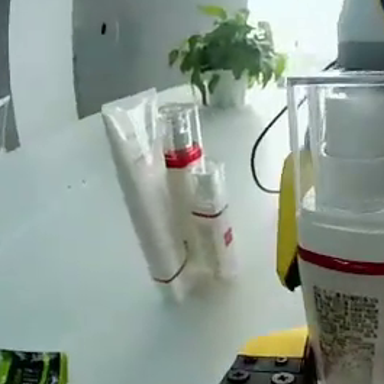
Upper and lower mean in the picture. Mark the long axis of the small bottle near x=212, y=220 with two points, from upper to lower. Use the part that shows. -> x=205, y=160 and x=222, y=279
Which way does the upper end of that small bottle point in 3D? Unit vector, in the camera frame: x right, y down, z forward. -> (-0.12, -0.91, -0.39)
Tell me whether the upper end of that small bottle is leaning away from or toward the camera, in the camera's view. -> toward
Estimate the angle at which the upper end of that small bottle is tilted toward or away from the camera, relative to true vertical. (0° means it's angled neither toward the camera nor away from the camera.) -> away by 3°
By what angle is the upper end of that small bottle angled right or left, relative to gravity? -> right by 2°
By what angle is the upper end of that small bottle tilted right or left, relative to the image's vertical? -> left by 8°
